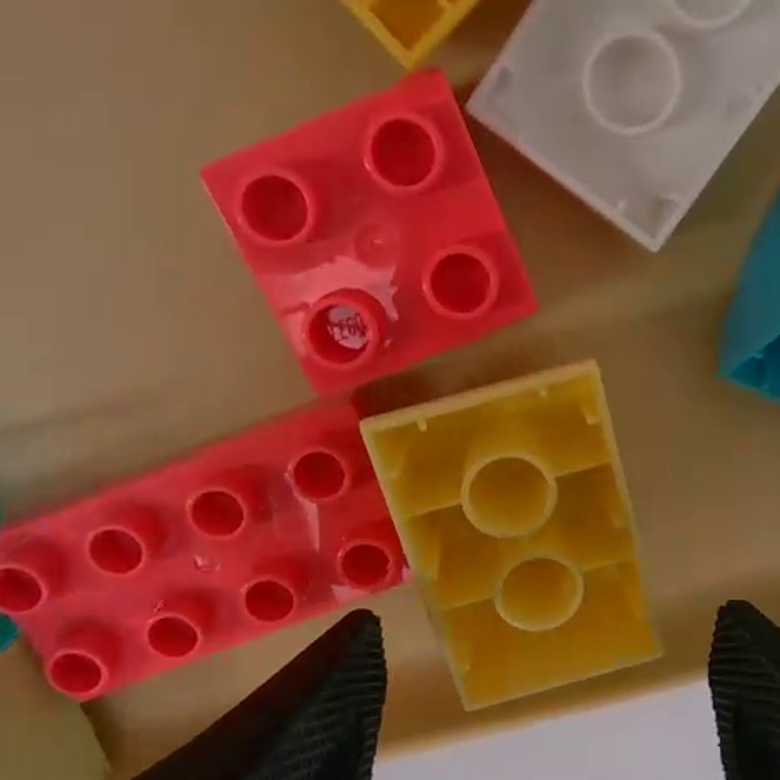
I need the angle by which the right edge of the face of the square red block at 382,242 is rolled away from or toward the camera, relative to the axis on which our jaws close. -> Away from the camera by 6 deg
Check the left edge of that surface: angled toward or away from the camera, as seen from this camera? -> Away from the camera
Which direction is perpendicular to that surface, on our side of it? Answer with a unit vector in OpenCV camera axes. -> [-0.13, 0.26, -0.96]
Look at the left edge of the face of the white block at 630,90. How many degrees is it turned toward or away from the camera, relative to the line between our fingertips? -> Toward the camera by 6 deg
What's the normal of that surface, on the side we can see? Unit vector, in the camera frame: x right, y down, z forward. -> [-0.12, 0.27, -0.95]
